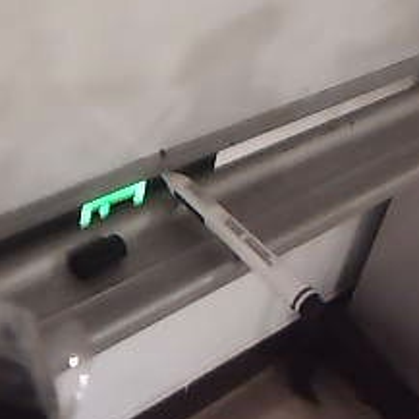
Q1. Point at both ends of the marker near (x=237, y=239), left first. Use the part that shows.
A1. (x=165, y=171) and (x=314, y=312)

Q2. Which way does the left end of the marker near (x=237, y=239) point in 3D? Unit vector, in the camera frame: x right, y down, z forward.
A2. (-0.64, -0.60, 0.48)

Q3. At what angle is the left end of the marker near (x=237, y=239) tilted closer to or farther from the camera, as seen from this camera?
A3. farther by 26 degrees

